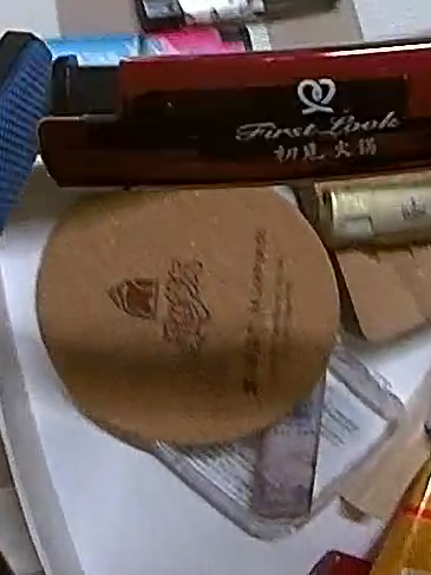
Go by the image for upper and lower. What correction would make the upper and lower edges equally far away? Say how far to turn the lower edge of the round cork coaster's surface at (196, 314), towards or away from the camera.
Turn it 5 degrees towards the camera
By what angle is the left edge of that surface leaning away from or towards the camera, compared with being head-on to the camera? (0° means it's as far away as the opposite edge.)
7 degrees away
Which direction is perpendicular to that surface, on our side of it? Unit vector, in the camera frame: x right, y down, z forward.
(-0.09, 0.05, -0.99)
